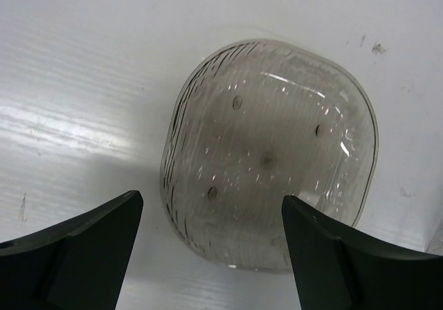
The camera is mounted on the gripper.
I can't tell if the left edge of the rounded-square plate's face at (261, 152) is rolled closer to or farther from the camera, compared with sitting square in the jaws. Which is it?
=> closer
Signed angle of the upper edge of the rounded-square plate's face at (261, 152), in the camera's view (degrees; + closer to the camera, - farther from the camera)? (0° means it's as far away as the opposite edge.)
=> 4
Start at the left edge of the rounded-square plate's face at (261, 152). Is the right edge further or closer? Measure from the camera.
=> further
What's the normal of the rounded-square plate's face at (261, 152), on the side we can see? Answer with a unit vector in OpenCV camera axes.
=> (0.25, 0.07, -0.97)
